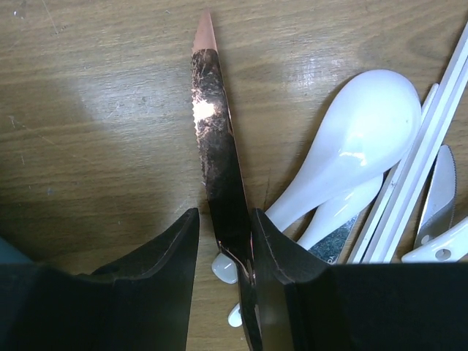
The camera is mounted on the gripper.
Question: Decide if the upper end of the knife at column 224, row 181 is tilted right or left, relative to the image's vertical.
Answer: left

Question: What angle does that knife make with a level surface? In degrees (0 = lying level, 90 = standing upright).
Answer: 5°

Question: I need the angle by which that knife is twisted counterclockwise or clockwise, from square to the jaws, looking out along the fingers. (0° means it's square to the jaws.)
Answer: 12° counterclockwise

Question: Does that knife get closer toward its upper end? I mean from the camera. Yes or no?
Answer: yes

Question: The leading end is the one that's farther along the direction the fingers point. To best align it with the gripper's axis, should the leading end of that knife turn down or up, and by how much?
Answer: turn it 50° down

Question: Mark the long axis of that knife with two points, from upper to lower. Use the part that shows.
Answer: column 192, row 12 and column 256, row 350

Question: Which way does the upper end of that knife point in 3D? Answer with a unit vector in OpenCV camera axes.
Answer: [-0.18, -0.97, -0.17]

